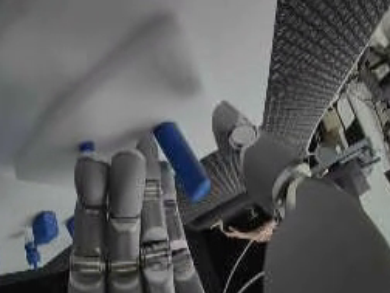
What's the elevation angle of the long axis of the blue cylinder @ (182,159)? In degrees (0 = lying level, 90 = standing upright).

77°

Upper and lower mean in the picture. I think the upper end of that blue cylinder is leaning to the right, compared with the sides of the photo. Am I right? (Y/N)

N

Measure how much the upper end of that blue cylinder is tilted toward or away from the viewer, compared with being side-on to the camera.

30° away from the viewer

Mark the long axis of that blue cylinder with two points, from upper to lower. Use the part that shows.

(162,121) and (203,197)

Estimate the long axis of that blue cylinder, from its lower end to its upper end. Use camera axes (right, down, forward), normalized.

x=-0.51, y=-0.70, z=0.49

